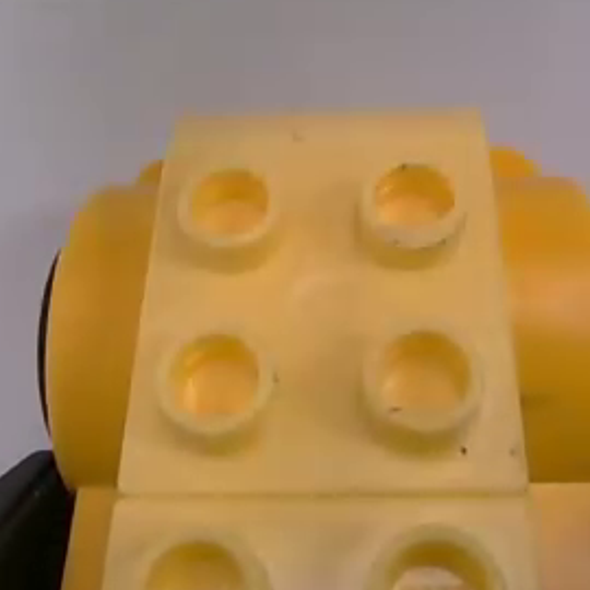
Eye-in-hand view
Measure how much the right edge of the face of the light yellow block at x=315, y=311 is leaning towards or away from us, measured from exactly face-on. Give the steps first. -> Normal (right, down, forward): x=-0.04, y=-0.43, z=-0.90
Result: 1° towards.
